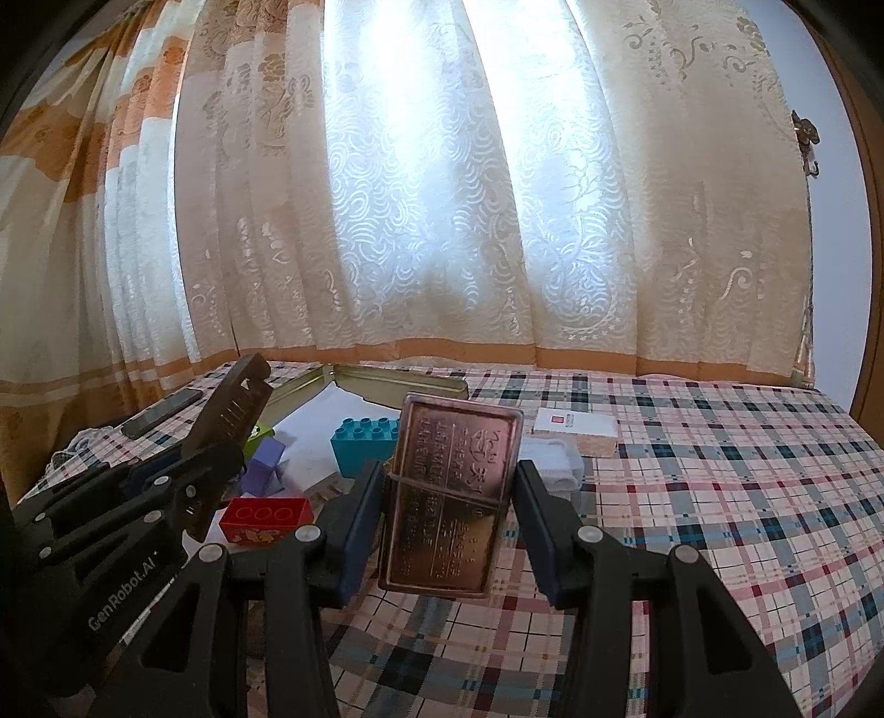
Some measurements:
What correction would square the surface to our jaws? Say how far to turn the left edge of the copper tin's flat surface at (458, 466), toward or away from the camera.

turn it 3 degrees away from the camera

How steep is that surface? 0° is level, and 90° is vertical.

59 degrees

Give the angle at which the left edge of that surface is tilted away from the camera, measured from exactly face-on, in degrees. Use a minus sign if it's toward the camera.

-5

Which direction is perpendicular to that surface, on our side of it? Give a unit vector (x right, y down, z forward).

[0.04, -0.20, -0.98]

